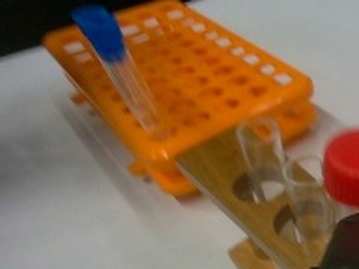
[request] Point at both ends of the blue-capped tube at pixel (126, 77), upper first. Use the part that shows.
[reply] (88, 6) and (158, 139)
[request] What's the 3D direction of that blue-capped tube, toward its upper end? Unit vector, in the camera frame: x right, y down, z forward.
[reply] (-0.30, -0.78, -0.54)
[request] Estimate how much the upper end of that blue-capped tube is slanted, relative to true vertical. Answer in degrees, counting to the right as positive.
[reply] 3
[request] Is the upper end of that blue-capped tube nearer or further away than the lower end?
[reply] nearer
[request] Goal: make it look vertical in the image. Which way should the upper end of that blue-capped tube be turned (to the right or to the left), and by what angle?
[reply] turn it 28° right
